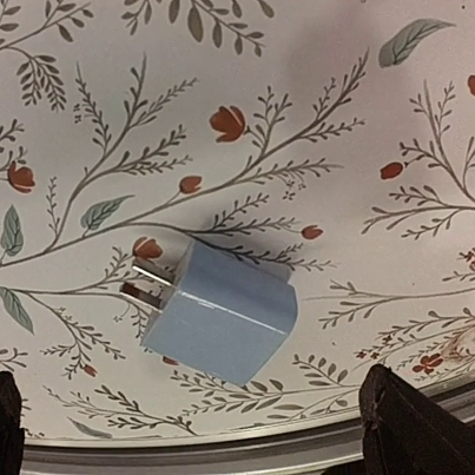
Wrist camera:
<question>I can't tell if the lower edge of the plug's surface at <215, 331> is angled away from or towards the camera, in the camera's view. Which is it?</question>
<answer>away</answer>
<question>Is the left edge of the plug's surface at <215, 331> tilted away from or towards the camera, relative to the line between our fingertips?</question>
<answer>away</answer>
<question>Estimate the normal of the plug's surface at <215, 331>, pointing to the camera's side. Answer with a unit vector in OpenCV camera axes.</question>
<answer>(-0.02, 0.43, -0.90)</answer>
